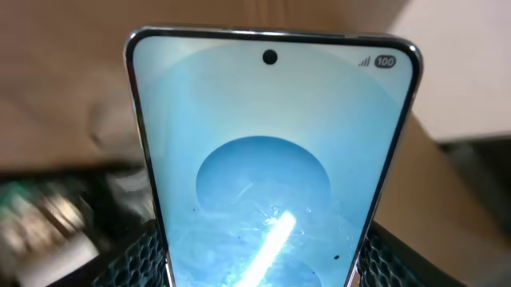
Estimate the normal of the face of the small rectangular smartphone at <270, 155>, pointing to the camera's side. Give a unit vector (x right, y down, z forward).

x=-0.07, y=0.46, z=-0.88

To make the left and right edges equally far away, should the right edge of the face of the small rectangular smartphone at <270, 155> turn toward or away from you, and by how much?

Turn it 1° away from me

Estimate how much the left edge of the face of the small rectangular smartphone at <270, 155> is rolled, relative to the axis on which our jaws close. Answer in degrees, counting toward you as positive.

-3

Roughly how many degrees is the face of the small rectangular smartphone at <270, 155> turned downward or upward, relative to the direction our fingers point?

2° down

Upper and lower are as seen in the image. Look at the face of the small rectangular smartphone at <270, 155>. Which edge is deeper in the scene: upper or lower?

Lower

